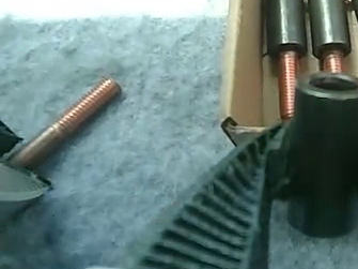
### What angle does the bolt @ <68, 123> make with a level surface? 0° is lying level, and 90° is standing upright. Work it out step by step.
Ends: right <115, 82>; left <17, 168>
Axis, left to right (right, down, forward): [0.69, -0.72, 0.08]
Up: [-0.27, -0.34, -0.90]
Result: 1 degree

